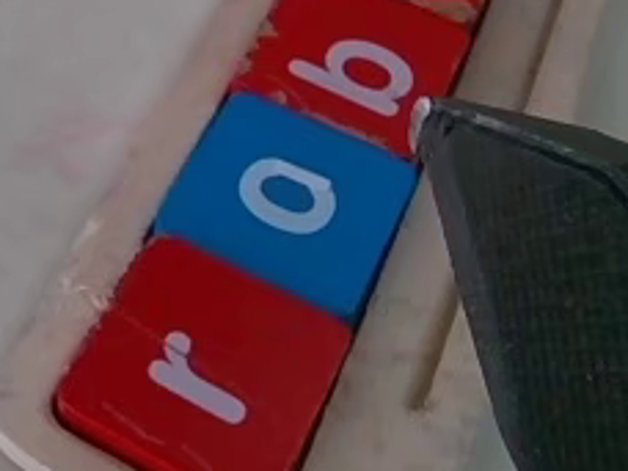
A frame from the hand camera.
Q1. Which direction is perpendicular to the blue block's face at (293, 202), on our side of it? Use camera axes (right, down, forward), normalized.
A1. (0.20, -0.53, -0.82)

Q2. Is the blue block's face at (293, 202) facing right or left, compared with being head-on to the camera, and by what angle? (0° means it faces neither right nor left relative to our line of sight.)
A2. 13 degrees right

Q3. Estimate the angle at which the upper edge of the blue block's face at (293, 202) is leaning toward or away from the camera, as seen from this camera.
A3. 34 degrees away from the camera

